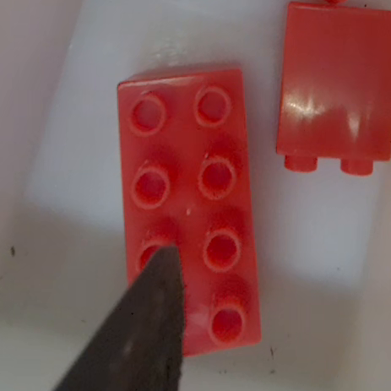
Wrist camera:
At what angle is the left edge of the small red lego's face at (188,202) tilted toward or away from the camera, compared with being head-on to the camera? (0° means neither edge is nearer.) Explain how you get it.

Normal (right, down, forward): [-0.09, 0.23, -0.97]
Result: 6° away

